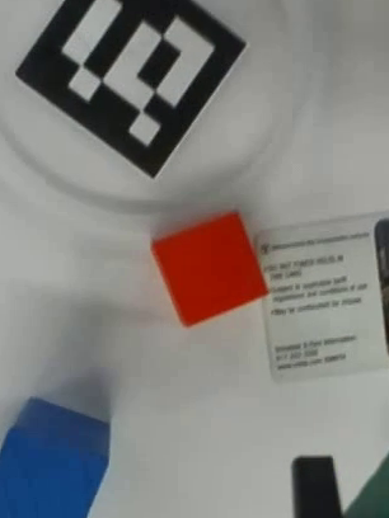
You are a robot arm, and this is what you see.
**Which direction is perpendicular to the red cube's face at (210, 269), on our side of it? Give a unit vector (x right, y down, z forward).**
(0.03, 0.03, -1.00)

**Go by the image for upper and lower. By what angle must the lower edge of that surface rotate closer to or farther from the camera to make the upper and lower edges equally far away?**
Turn it closer to the camera by 2°

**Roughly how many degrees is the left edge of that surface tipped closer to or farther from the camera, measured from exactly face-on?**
Closer by 3°

